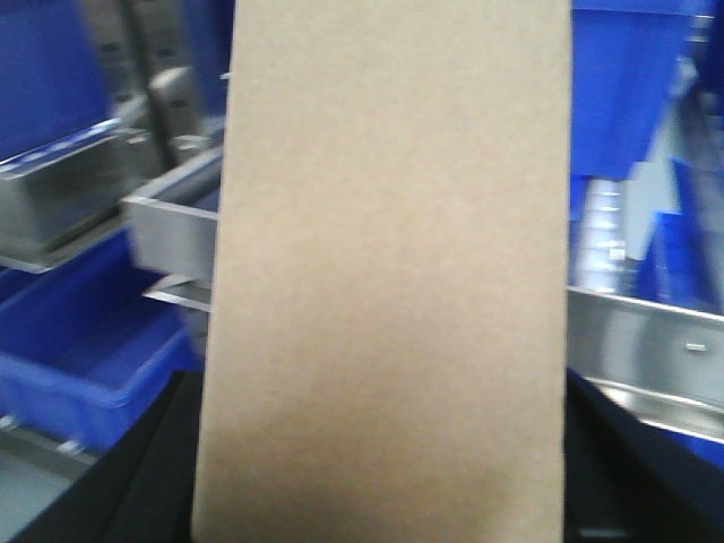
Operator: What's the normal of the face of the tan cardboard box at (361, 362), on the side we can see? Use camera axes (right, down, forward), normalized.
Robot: x=-0.03, y=0.00, z=-1.00
